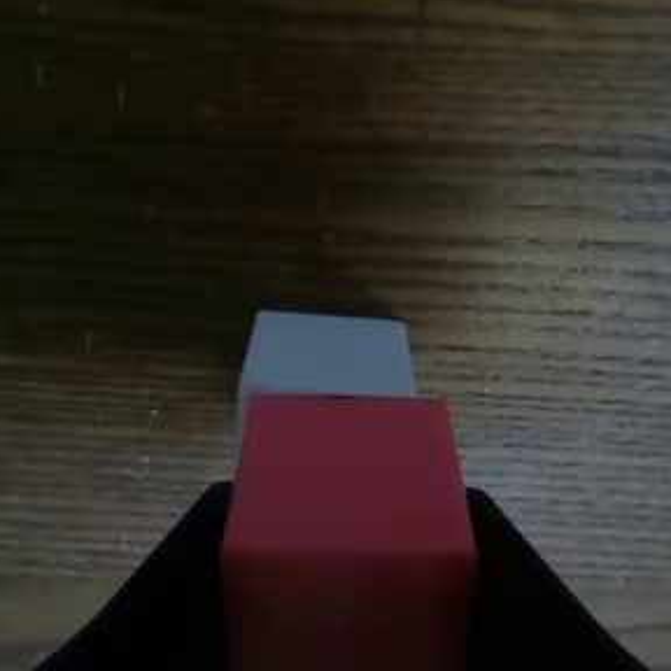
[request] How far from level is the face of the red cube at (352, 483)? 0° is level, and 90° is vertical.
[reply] 82°
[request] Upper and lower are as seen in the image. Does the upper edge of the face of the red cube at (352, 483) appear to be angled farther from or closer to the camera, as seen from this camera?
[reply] farther
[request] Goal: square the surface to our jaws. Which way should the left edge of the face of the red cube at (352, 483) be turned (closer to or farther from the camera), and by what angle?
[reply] turn it farther from the camera by 3°
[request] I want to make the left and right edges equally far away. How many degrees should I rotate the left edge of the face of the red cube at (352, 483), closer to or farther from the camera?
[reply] turn it farther from the camera by 4°
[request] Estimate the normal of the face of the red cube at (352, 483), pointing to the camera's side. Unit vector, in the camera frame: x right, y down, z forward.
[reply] [0.03, -0.85, -0.53]
